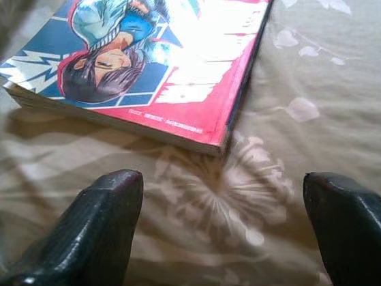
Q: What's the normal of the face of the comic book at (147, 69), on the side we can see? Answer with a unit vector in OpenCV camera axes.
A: (-0.05, -0.50, -0.86)
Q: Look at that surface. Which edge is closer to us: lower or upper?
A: Lower
